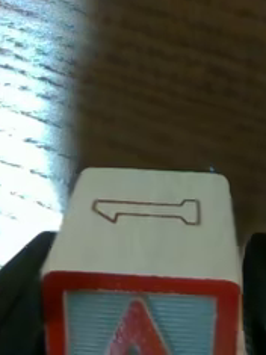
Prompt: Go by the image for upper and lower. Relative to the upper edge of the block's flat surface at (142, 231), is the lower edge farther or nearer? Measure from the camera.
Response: nearer

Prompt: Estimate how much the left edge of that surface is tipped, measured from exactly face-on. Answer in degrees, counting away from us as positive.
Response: 1

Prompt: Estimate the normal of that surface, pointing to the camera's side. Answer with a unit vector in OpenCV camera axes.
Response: [-0.01, -0.84, -0.54]

